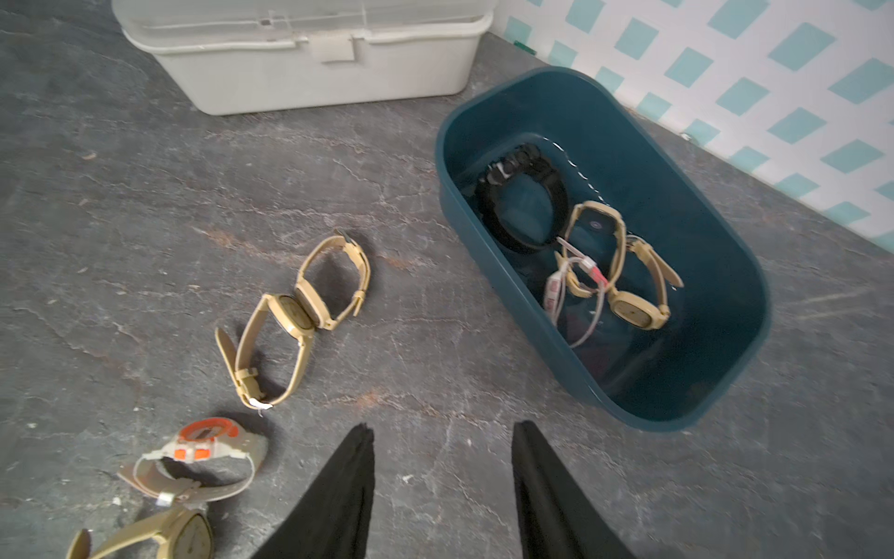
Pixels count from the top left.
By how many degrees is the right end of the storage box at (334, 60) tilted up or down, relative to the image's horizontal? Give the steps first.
Ends: right (491, 56); left (136, 65)
Result: 1° up
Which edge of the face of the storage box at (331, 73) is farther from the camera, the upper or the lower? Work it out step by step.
Normal (right, down, forward): (0.22, 0.97, -0.13)
Result: The lower edge
